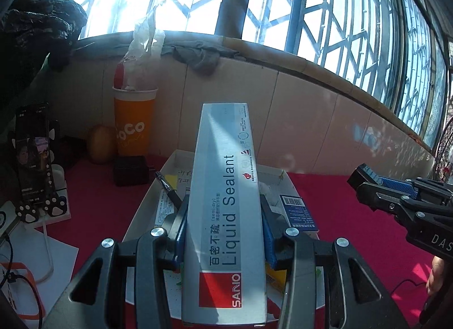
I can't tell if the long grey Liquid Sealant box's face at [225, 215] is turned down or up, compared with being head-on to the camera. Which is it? up
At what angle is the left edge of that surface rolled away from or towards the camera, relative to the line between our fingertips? 2° away
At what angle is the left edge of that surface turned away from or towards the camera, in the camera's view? 1° away
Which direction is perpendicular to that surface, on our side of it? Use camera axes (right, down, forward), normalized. [-0.01, -0.62, -0.79]
